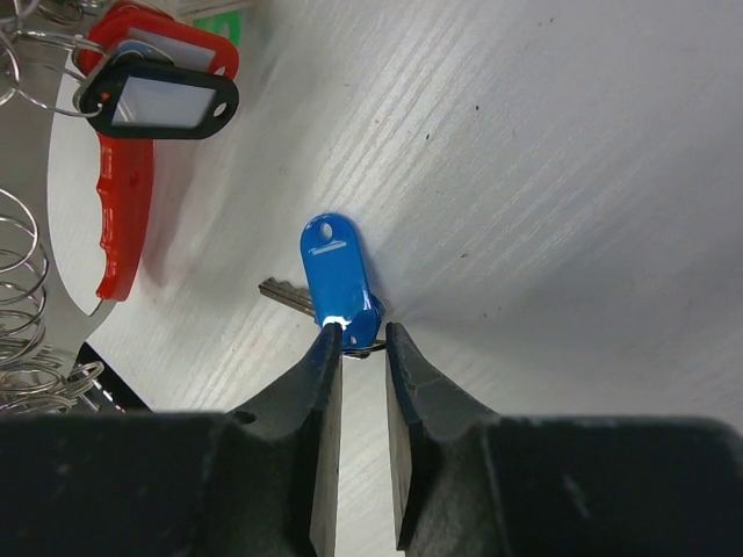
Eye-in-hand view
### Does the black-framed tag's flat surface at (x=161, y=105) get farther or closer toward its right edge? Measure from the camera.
Farther.

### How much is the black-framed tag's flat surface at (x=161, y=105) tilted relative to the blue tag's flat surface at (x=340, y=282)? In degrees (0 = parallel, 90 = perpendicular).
86 deg.

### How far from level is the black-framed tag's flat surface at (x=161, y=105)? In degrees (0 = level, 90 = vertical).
84 deg.

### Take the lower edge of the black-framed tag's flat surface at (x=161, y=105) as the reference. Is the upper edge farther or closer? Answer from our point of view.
Closer.

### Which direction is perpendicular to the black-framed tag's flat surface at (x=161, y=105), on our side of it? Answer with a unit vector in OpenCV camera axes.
[0.64, 0.75, -0.16]

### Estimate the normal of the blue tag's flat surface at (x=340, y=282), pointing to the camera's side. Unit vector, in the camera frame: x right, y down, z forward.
[-0.34, 0.19, -0.92]

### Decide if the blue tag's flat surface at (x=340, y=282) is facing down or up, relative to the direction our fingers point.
Up.

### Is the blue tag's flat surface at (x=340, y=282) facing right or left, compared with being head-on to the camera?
Left.

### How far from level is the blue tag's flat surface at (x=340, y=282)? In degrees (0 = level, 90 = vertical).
7 deg.

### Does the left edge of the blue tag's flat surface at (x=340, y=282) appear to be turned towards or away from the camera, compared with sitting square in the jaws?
Away.

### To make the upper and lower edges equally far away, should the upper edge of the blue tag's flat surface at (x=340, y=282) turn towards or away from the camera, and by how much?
Turn it 12 deg away from the camera.

